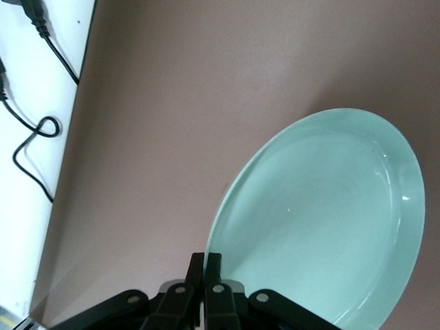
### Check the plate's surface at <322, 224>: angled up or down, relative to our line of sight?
Down.

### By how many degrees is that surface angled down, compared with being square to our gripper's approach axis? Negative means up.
9

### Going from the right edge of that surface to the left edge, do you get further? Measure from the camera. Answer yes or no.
No.

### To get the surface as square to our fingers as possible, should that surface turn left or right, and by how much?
Turn it 20° left.

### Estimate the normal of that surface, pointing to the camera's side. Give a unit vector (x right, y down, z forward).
(0.33, 0.21, -0.92)

